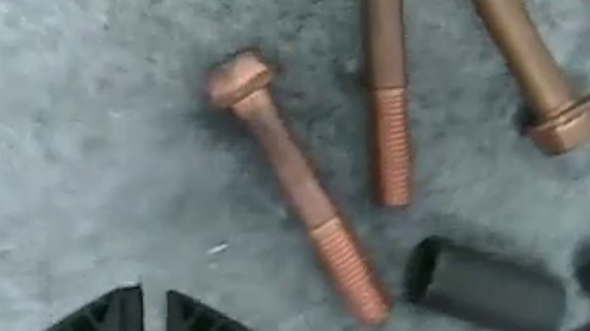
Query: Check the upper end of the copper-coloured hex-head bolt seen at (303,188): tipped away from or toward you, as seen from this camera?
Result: Toward me
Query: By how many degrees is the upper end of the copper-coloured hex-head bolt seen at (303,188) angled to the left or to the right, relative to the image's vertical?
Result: To the left by 30°
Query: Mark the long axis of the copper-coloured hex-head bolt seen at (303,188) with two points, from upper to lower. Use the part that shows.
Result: (229,59) and (380,322)
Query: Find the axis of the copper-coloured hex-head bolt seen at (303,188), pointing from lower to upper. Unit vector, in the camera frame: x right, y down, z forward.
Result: (-0.49, -0.85, -0.18)
